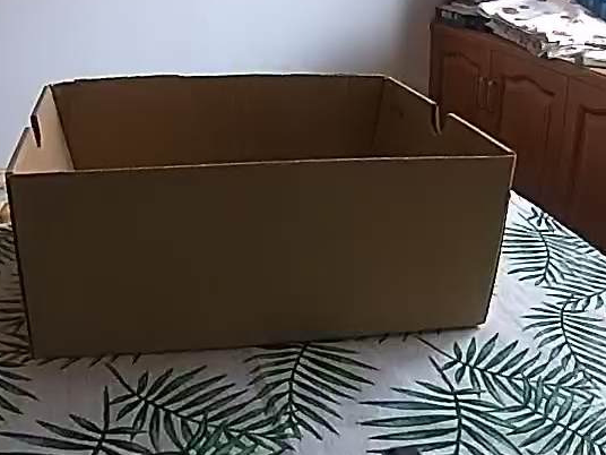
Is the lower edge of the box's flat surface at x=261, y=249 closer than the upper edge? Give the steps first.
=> Normal (right, down, forward): x=0.25, y=0.44, z=-0.86
Result: no
